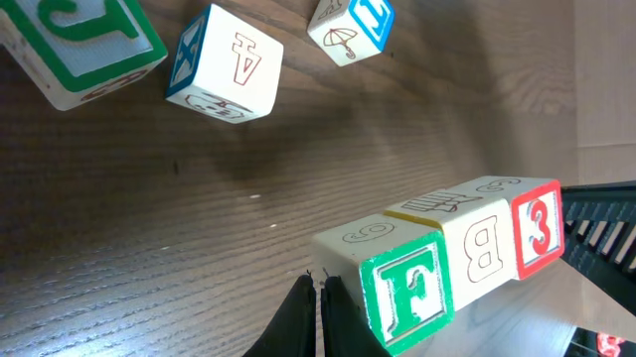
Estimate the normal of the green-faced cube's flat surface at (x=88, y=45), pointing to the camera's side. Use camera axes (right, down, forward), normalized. x=0.67, y=0.01, z=-0.75
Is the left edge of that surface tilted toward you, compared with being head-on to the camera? yes
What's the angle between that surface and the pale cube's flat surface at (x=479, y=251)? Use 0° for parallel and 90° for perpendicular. 16°
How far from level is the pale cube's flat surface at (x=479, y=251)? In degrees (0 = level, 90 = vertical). 16°
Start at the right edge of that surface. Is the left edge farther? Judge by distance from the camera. no
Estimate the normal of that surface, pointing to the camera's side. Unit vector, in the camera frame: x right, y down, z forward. x=0.44, y=0.02, z=-0.90
